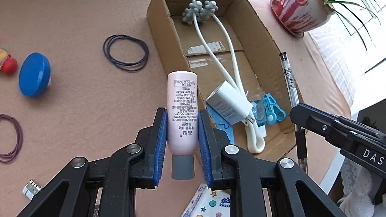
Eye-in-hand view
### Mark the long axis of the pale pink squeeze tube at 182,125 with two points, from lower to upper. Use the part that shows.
182,180 and 182,70

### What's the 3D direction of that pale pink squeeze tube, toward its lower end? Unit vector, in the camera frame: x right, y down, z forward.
x=0.01, y=1.00, z=-0.05

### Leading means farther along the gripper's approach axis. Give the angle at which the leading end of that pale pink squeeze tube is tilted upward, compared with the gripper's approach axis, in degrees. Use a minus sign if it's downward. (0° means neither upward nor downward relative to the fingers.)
58

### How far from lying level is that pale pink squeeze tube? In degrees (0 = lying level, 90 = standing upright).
14 degrees

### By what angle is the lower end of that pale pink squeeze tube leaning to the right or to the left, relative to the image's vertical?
0 degrees

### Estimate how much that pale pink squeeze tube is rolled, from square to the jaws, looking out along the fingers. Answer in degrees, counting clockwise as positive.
0

